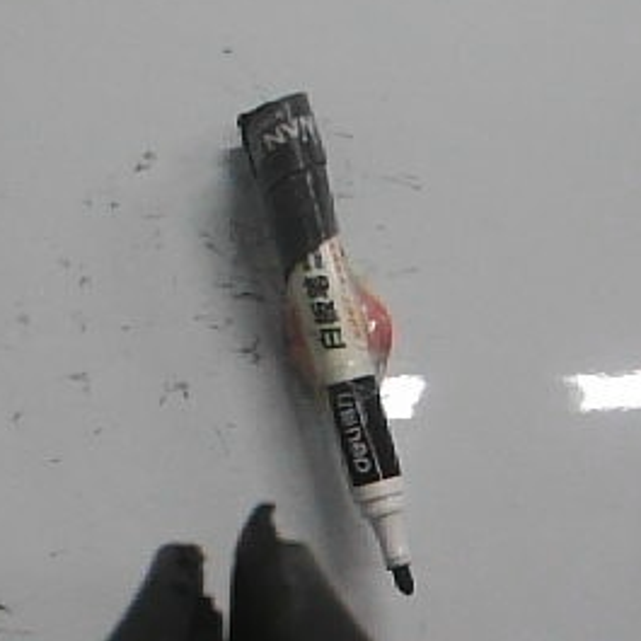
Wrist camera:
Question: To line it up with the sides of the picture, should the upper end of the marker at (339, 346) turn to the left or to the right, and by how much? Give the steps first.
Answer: Ends: upper (271, 100); lower (408, 593)
Result: turn it to the right by 16 degrees

